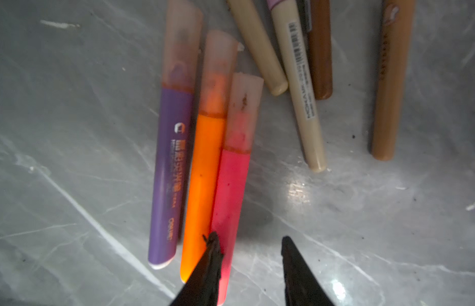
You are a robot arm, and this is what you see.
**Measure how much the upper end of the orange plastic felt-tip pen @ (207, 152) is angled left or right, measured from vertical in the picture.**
right by 8°

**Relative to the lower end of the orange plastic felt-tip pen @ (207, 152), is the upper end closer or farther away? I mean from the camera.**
closer

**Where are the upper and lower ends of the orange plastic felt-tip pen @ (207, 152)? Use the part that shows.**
(224, 32) and (189, 282)

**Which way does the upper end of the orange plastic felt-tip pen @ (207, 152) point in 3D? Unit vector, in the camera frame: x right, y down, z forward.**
x=0.17, y=-0.96, z=-0.21

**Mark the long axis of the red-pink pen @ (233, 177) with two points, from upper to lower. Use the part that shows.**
(245, 74) and (219, 305)

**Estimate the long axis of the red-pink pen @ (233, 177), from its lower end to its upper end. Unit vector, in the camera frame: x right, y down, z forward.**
x=0.12, y=-0.97, z=-0.20

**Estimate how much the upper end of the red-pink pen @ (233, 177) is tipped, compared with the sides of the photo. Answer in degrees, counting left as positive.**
-6

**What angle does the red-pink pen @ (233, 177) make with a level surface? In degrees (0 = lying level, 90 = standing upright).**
3°

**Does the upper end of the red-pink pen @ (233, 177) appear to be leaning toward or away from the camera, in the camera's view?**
toward

